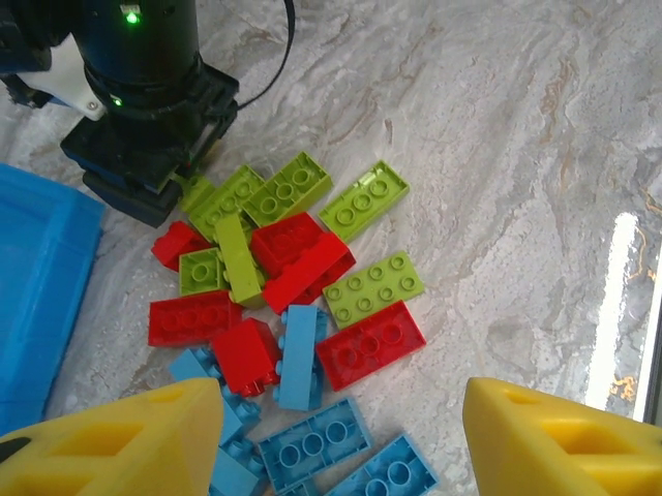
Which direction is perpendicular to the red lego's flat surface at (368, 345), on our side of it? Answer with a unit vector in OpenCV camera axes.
(-0.20, -0.37, -0.91)
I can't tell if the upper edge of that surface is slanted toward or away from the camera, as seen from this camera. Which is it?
Away
